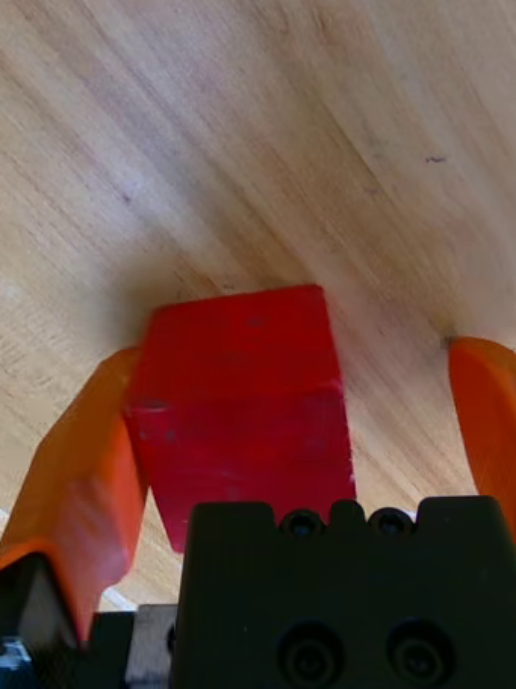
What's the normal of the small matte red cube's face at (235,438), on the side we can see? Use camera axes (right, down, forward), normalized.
(-0.07, 0.47, -0.88)
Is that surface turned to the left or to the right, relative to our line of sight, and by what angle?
left by 7 degrees
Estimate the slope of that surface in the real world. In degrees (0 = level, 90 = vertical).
5 degrees
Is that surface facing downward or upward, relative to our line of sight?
down
